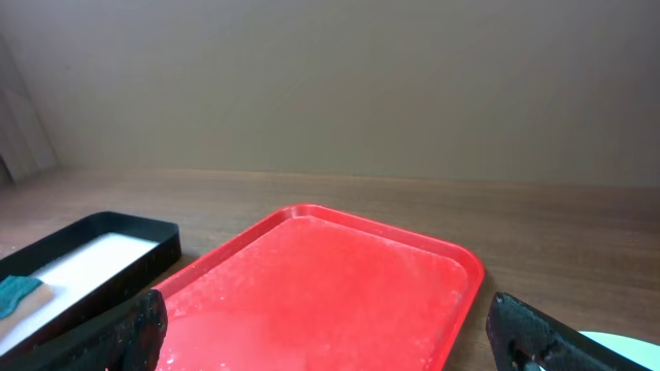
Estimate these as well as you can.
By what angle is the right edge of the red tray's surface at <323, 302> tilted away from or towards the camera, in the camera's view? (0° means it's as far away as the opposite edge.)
8 degrees towards
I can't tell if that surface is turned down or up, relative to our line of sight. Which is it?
up
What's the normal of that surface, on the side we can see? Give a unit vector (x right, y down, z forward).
(-0.08, -0.90, -0.42)
